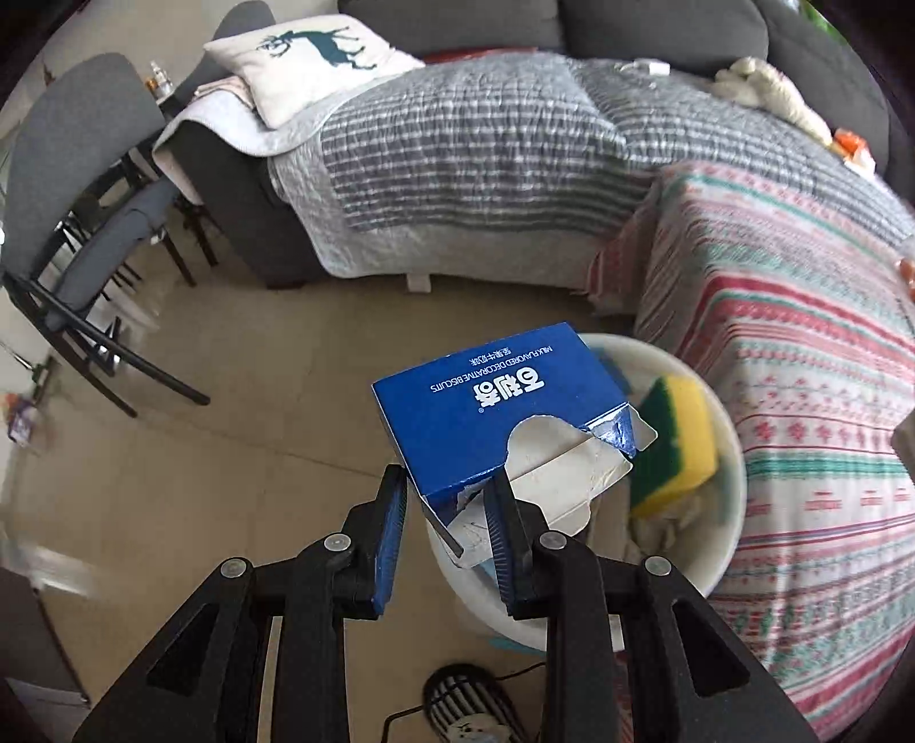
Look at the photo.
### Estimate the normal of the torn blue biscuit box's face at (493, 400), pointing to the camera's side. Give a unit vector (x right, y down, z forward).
[0.11, -0.57, -0.81]

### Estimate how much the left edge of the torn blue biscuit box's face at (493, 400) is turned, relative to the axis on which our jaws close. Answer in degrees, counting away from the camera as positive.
-4

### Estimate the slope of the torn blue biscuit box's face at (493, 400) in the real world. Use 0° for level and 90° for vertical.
14 deg.

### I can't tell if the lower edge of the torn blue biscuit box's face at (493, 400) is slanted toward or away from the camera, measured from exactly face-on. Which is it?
Toward the camera.

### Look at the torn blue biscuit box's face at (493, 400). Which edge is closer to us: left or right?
The left edge.

